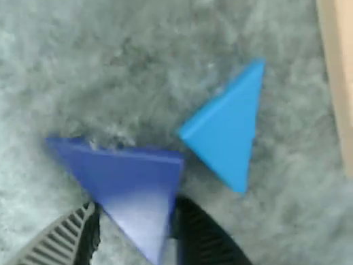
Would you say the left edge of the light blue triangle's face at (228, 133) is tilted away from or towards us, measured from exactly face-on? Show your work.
Normal (right, down, forward): [0.18, 0.28, -0.94]
Result: Towards.
